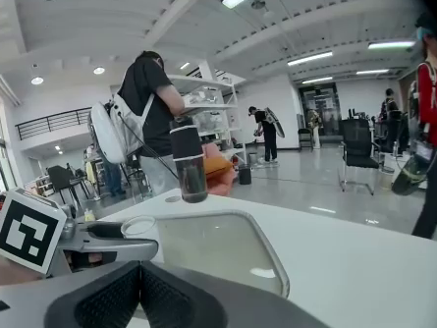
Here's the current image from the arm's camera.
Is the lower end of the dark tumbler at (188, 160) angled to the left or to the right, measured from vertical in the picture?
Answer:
to the right
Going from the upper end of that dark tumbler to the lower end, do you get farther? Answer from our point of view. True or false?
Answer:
true
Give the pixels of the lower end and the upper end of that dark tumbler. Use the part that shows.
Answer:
(195, 202) and (180, 116)
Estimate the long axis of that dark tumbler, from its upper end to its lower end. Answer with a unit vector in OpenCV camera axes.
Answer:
x=0.13, y=0.97, z=0.19
